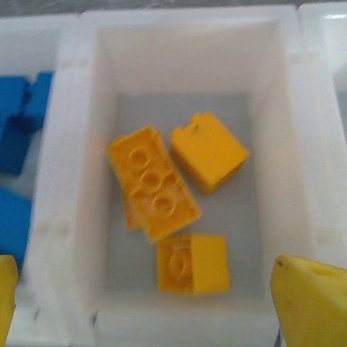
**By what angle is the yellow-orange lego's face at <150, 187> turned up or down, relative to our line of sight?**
Up by 14°.

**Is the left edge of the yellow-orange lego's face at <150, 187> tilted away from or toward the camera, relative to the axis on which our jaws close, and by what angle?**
Away by 6°.

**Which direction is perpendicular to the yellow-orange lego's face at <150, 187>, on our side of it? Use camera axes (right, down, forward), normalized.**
(-0.01, -0.28, -0.96)

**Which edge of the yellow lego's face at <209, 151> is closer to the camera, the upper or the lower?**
Lower.

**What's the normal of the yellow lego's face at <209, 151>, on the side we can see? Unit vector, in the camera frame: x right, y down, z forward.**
(0.03, -0.29, -0.96)

